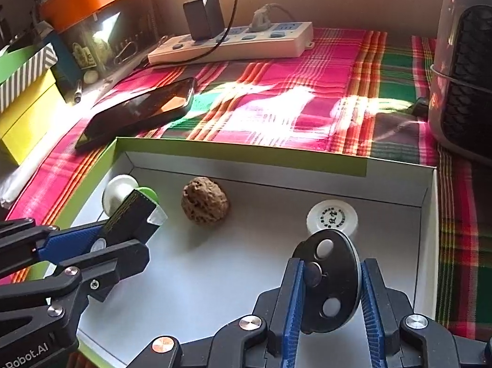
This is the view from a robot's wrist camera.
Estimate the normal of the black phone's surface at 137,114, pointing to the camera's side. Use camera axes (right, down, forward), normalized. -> x=-0.27, y=-0.66, z=-0.70
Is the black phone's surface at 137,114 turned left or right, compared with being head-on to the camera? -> Left.
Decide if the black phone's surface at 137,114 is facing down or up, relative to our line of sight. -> Up.
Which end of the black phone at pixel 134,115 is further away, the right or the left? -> The left end.
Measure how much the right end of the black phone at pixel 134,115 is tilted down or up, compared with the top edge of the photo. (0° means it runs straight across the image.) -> Up by 22 degrees.
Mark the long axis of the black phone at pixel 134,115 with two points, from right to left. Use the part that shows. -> 199,92 and 72,144
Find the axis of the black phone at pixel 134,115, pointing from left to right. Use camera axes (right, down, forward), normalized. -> x=0.96, y=-0.25, z=-0.13
